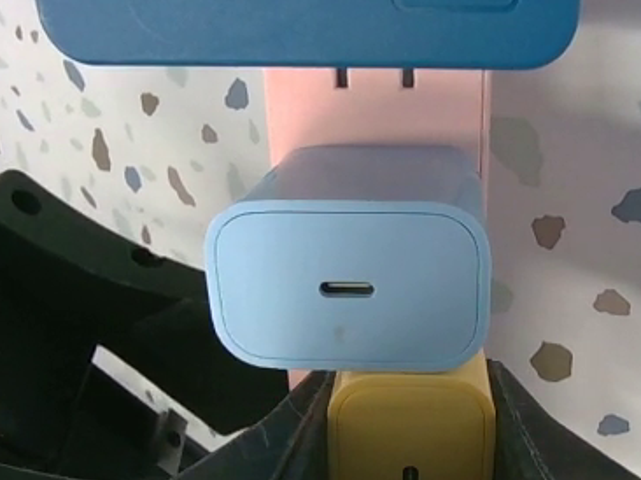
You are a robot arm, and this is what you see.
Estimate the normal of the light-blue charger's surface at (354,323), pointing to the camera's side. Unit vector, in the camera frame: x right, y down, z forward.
x=-0.20, y=0.30, z=-0.93

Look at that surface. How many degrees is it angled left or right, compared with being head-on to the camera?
left by 10 deg

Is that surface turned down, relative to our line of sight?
yes

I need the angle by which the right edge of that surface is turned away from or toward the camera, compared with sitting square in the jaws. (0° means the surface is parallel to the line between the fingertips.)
toward by 4 deg

